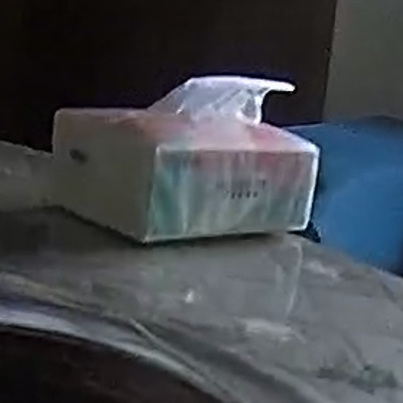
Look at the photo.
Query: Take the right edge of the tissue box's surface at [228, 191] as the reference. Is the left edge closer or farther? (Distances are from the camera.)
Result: closer
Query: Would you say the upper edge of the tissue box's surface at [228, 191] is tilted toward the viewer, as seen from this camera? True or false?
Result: true
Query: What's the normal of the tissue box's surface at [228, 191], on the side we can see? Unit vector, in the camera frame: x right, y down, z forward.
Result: (0.64, 0.32, -0.70)
